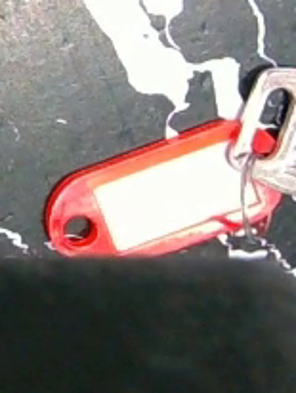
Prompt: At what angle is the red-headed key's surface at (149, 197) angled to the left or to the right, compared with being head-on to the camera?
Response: Right by 21°

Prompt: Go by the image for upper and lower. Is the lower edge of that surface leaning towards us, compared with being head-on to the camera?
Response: No

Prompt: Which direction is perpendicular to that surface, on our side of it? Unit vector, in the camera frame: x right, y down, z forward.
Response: [0.34, 0.29, -0.89]

